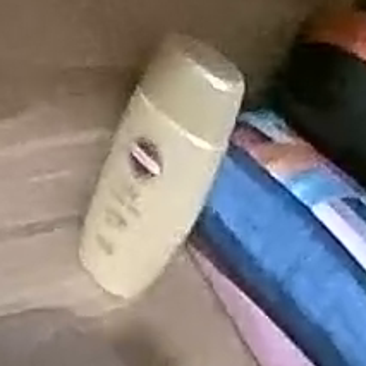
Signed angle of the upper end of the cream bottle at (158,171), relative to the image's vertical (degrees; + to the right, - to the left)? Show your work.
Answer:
Ends: upper (209,45); lower (101,295)
Result: 23
